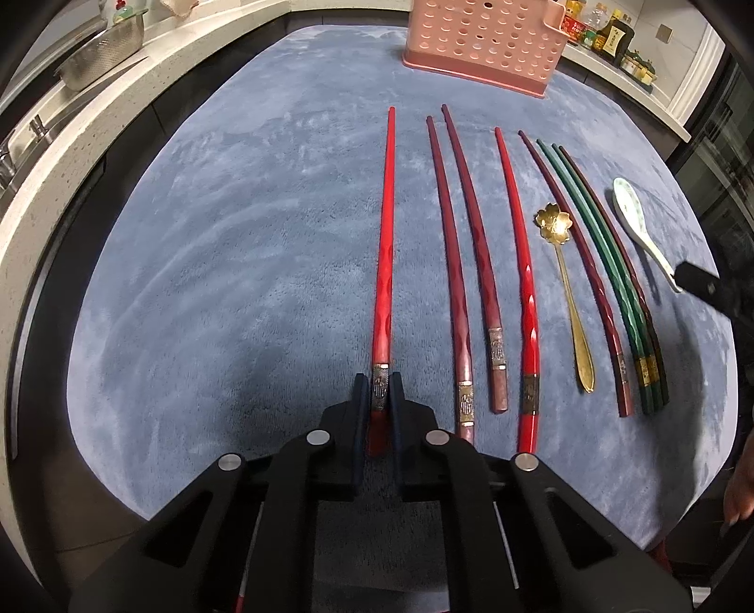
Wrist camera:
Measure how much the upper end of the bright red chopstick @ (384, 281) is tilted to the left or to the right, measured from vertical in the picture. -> 3 degrees right
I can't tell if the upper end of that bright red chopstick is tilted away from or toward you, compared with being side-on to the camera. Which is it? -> Away
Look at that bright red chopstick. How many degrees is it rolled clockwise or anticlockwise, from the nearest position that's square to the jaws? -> 4 degrees clockwise
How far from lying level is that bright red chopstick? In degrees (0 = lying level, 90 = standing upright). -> 0 degrees
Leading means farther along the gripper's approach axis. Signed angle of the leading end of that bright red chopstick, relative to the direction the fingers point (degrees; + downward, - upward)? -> -52
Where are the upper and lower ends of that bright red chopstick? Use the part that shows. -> (392, 106) and (375, 456)
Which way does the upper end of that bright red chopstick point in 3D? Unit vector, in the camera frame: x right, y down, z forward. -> (0.05, -0.92, 0.38)
